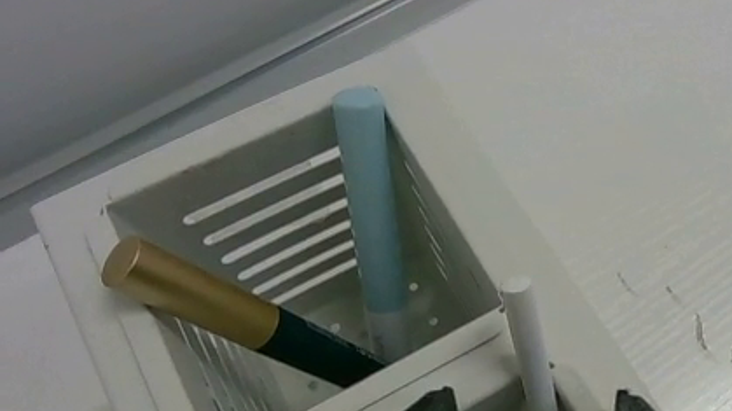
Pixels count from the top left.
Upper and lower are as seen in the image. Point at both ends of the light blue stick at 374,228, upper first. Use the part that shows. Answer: 354,88 and 394,360
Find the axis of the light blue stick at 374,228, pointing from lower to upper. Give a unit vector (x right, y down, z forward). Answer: (-0.11, -0.87, -0.48)
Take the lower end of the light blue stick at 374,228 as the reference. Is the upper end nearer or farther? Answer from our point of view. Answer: nearer
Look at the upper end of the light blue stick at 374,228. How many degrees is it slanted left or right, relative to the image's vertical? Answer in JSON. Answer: {"direction": "left", "degrees": 8}
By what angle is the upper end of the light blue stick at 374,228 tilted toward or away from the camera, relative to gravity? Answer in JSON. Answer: {"direction": "away", "degrees": 27}
